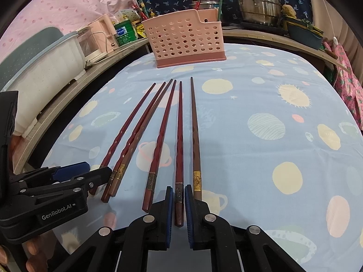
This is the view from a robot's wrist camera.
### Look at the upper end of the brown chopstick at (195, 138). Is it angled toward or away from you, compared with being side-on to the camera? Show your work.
Ends: upper (191, 77); lower (197, 200)
Axis, lower to upper (right, down, forward): (0.02, -0.73, 0.68)
Result: away from me

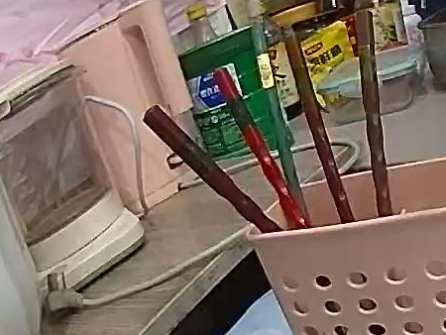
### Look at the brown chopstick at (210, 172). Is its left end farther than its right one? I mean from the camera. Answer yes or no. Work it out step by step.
Ends: left (147, 110); right (275, 234)
Axis, right to left (right, down, forward): (-0.69, -0.65, -0.31)
Result: no

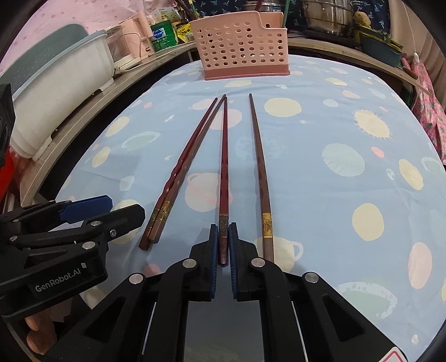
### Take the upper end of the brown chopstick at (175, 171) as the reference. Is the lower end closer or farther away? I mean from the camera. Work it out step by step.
Ends: lower (140, 249); upper (217, 98)
Axis, upper to lower (right, down, forward): (-0.26, 0.80, -0.54)
Result: closer

